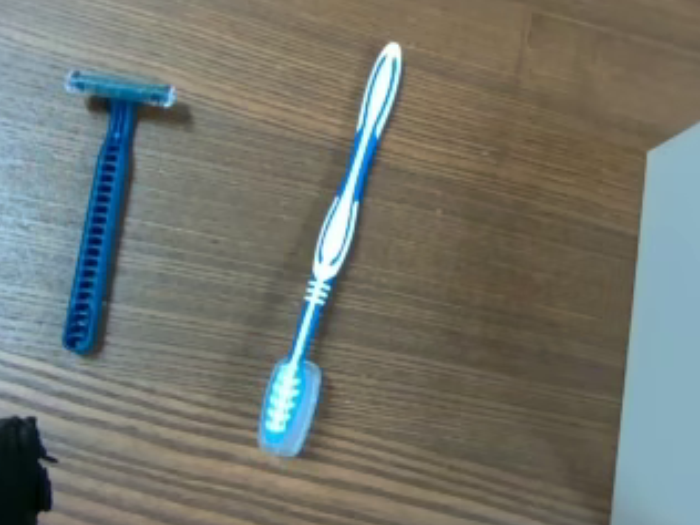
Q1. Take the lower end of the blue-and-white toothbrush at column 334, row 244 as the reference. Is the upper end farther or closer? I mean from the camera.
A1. farther

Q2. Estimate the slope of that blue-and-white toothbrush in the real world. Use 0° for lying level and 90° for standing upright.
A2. 6°

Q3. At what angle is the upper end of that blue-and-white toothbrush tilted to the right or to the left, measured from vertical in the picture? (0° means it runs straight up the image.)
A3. right by 17°

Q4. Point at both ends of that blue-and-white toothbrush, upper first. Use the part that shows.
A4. column 395, row 43 and column 270, row 453

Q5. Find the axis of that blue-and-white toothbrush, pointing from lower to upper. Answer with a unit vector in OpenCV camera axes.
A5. x=0.26, y=-0.91, z=0.31

